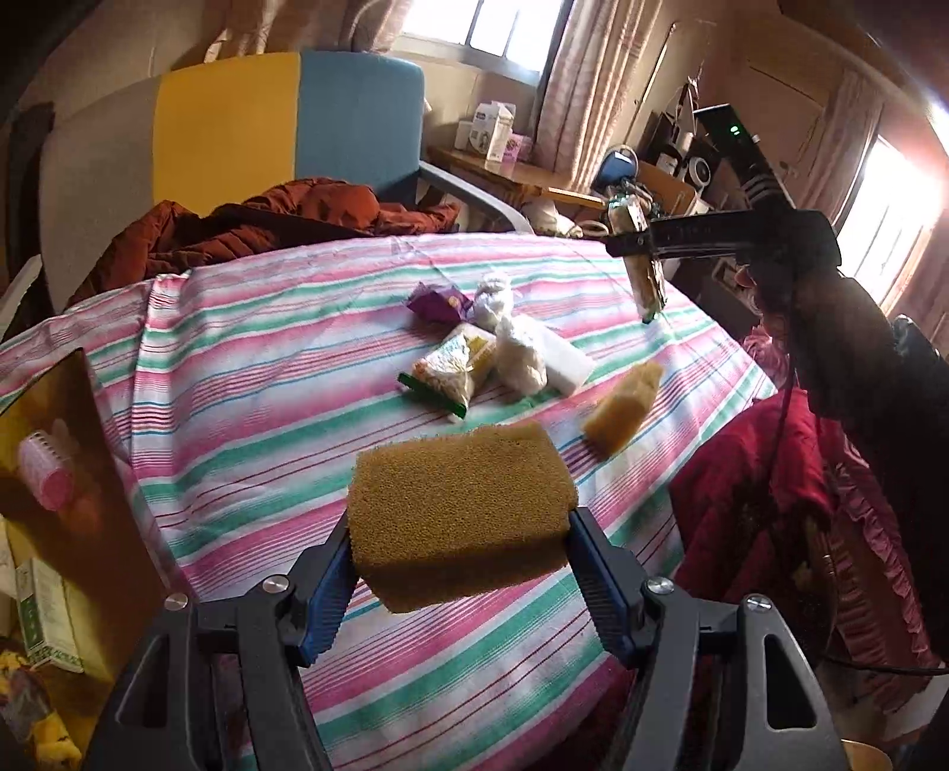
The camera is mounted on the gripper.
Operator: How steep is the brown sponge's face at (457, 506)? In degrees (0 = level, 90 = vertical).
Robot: 10°
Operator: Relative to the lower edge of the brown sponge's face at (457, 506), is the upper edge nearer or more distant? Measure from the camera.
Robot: More distant
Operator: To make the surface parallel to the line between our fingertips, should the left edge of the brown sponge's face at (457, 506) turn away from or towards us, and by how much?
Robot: Turn it 3° away from us
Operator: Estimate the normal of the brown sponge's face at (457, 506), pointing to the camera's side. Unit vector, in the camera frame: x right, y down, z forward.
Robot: (0.08, -0.76, -0.64)
